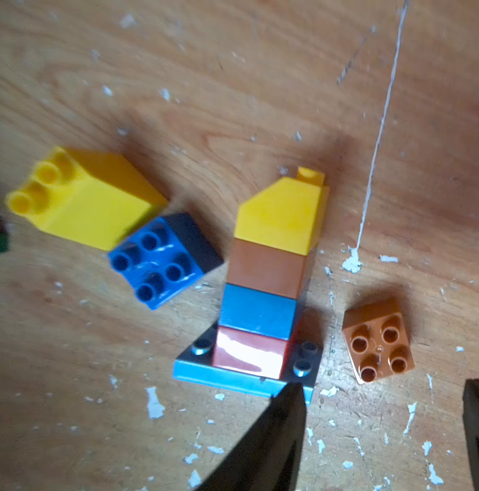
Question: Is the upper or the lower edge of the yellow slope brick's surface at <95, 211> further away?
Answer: The lower edge

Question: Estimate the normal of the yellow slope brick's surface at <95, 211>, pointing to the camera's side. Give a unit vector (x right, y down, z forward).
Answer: (0.08, 0.60, -0.79)

